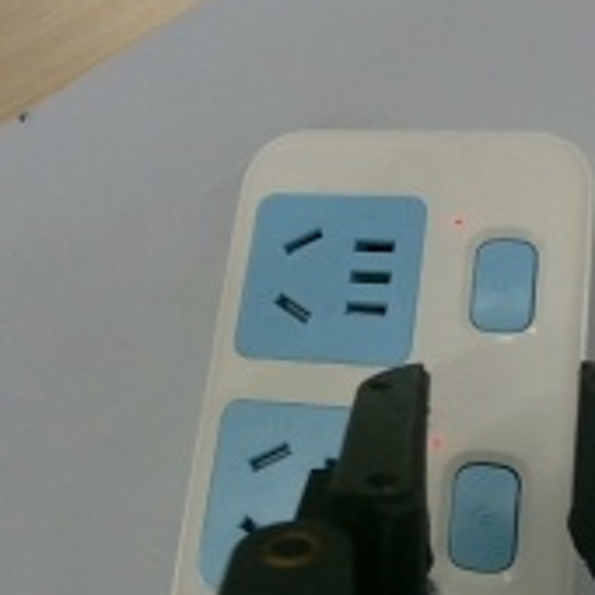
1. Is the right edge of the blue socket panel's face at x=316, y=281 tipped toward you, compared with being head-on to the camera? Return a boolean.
True
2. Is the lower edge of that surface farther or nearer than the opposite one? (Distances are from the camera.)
Nearer.
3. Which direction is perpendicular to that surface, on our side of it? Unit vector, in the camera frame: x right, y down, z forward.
x=-0.32, y=-0.36, z=-0.88
